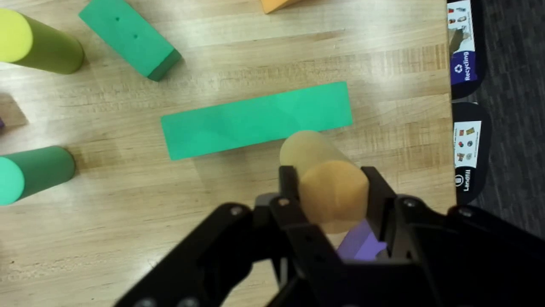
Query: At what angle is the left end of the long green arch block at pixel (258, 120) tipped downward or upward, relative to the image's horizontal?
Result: downward by 13 deg
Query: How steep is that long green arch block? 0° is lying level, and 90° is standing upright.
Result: 0 deg
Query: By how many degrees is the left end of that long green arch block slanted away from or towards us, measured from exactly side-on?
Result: towards us by 2 deg
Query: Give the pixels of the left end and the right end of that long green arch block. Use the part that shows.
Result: (165, 141) and (349, 98)
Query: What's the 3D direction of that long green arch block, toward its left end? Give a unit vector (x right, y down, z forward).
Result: x=-0.97, y=0.23, z=-0.05
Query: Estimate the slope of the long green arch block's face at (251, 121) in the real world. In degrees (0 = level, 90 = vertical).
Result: 1 deg
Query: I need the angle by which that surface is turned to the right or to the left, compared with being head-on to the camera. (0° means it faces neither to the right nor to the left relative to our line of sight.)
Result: to the right by 1 deg
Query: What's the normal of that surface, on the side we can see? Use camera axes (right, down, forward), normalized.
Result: x=0.08, y=0.12, z=-0.99
